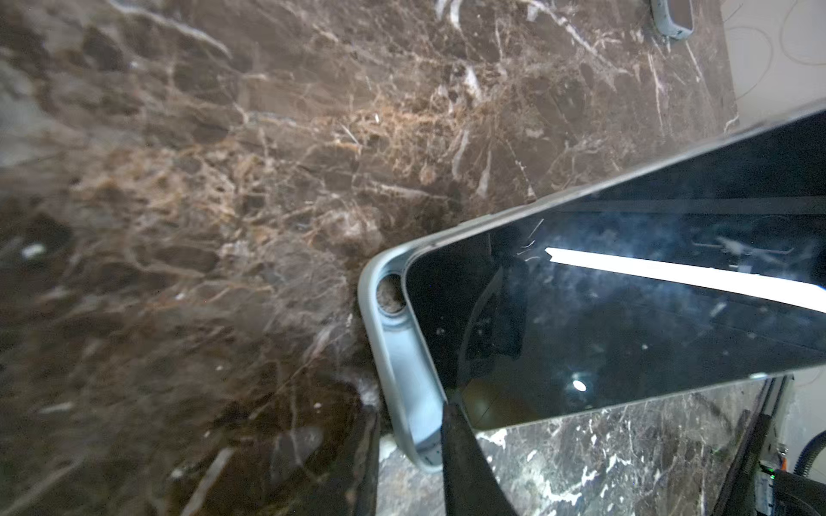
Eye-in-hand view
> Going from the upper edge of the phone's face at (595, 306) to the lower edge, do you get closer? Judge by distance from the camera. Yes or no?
no
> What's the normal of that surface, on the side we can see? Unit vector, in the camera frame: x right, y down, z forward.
[-0.13, 0.23, -0.97]
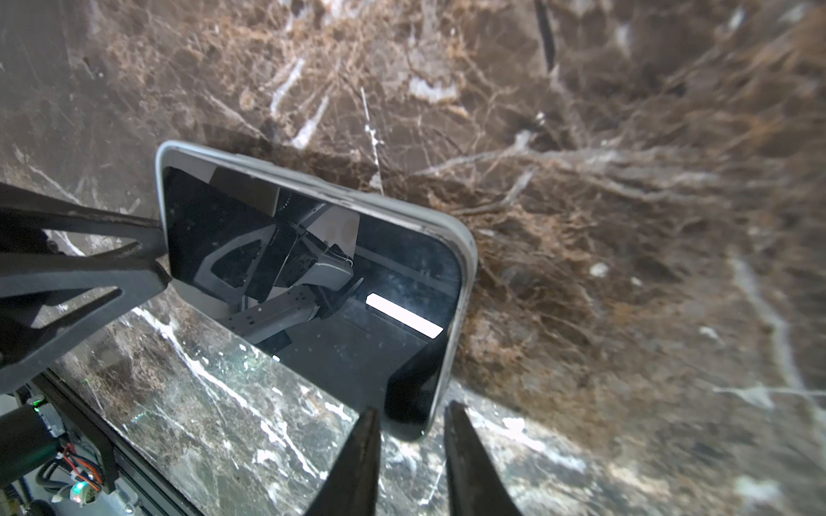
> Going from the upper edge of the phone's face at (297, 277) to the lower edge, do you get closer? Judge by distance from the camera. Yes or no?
no
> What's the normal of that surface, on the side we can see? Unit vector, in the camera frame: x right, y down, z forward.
[-0.41, 0.23, -0.88]
